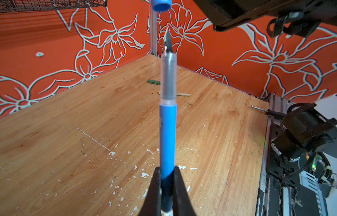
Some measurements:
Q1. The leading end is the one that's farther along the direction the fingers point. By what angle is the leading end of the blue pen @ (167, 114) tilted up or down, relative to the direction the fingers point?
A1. Up by 72 degrees

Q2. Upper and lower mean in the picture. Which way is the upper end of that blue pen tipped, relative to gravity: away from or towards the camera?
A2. Away

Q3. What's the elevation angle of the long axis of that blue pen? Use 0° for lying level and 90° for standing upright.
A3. 56 degrees

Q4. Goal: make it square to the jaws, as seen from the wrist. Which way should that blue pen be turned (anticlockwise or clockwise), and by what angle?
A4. Turn it anticlockwise by 1 degree

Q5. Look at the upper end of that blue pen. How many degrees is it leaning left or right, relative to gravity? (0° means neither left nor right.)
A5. Left by 7 degrees

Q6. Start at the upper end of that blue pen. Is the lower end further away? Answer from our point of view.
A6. Yes

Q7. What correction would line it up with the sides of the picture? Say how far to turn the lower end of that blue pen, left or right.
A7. Turn it right by 1 degree

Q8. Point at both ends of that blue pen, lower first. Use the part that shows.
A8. (167, 211) and (168, 28)

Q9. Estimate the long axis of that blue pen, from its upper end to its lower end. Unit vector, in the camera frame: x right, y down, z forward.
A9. [-0.01, 0.98, 0.18]

